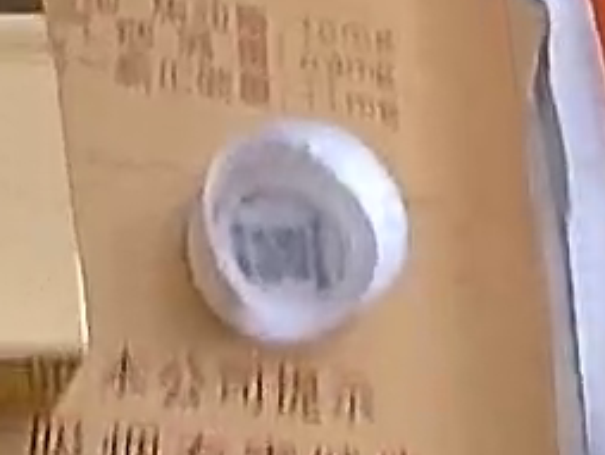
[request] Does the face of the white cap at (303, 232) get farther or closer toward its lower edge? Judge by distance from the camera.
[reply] Closer.
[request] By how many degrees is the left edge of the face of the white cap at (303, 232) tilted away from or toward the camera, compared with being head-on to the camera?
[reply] Toward by 18°.
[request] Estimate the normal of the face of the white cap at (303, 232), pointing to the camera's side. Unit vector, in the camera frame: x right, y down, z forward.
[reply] x=0.27, y=-0.45, z=-0.85
